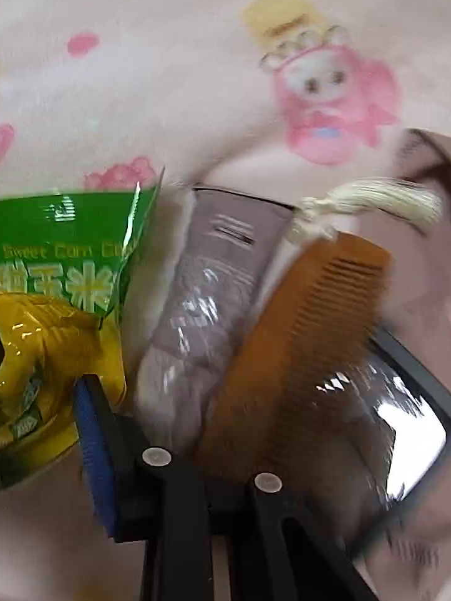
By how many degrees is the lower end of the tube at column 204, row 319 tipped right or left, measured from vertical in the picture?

21 degrees left

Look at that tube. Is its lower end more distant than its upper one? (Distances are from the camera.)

no

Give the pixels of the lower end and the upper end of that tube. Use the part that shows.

column 149, row 440 and column 245, row 193

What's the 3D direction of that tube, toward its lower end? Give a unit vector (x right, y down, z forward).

x=-0.34, y=0.91, z=-0.23

